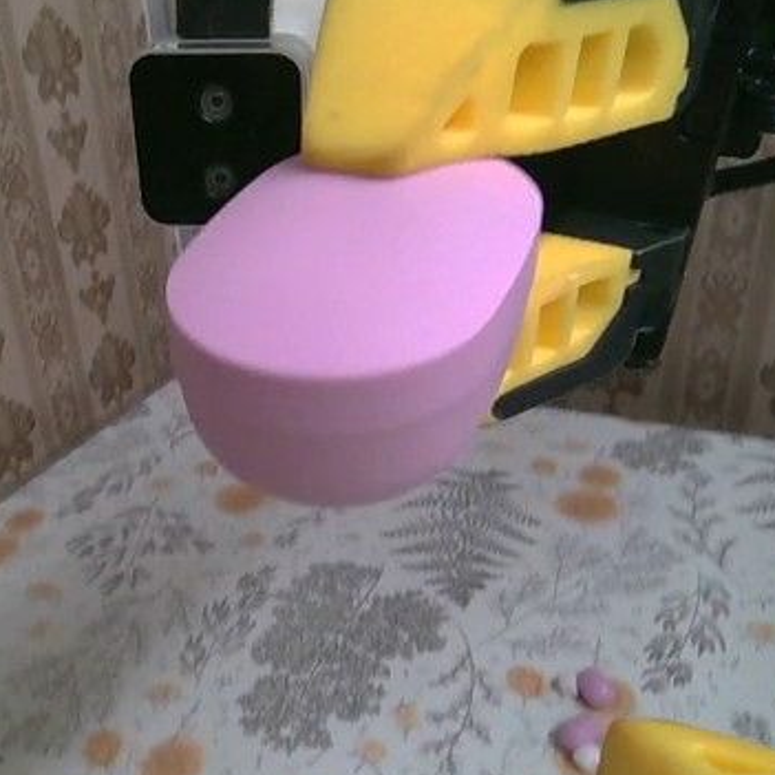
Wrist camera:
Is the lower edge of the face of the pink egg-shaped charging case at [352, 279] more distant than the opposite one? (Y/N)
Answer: N
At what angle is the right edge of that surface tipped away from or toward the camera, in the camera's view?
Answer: Toward the camera by 3 degrees.
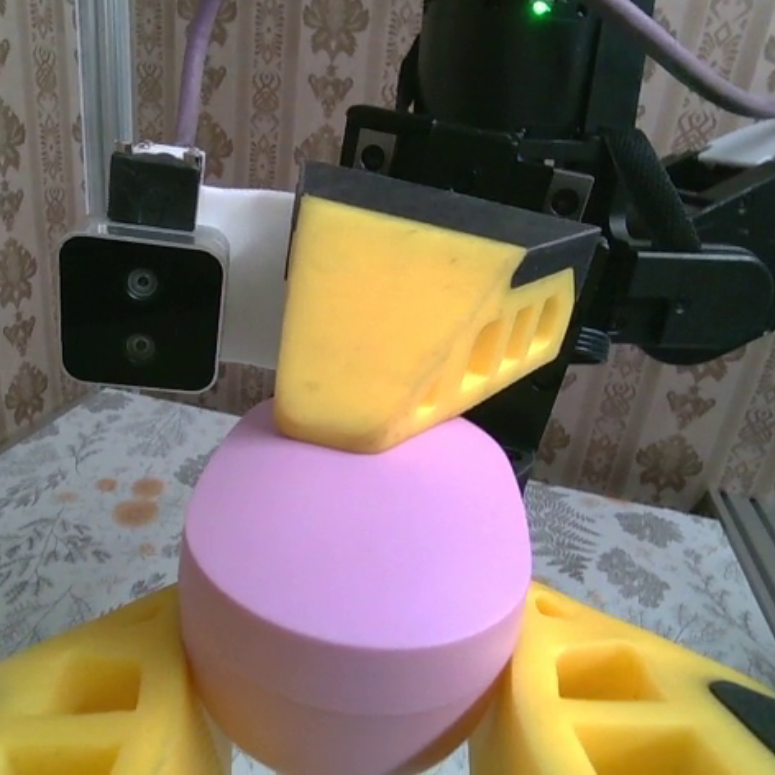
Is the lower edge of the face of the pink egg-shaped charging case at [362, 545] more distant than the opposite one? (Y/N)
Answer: N
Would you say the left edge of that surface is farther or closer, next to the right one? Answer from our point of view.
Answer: Closer.
